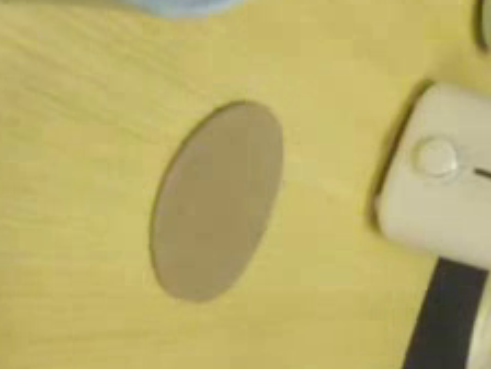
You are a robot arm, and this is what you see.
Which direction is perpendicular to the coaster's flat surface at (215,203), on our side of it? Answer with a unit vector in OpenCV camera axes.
x=0.80, y=0.25, z=-0.55

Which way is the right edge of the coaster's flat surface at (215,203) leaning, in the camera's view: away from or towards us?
Away

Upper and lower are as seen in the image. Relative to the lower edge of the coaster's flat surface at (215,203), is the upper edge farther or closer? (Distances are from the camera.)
Closer

